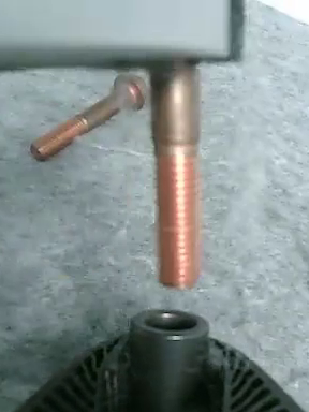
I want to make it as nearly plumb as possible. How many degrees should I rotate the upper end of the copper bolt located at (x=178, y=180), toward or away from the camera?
Turn it 31° toward the camera.

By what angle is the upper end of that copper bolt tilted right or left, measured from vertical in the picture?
1° left.

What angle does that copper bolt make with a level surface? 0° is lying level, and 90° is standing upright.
55°.

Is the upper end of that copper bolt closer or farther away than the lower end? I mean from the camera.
Closer.

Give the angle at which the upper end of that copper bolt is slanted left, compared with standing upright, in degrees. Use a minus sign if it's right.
18

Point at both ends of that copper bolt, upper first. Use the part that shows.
(x=175, y=63) and (x=180, y=288)

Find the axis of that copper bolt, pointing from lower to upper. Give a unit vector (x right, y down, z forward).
(-0.03, -0.98, -0.19)

